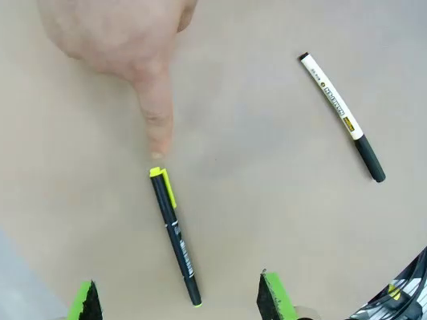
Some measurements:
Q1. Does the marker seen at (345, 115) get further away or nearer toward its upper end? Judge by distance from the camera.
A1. nearer

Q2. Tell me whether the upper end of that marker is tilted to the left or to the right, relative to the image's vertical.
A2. to the left

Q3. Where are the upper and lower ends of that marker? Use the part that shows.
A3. (303, 53) and (381, 181)

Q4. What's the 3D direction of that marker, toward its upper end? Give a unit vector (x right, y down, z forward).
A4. [-0.60, -0.79, -0.09]

